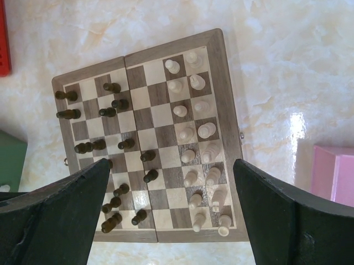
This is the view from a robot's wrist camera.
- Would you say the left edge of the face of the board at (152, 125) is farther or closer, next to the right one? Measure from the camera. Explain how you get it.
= Normal (right, down, forward): [-0.29, 0.09, -0.95]
Result: farther
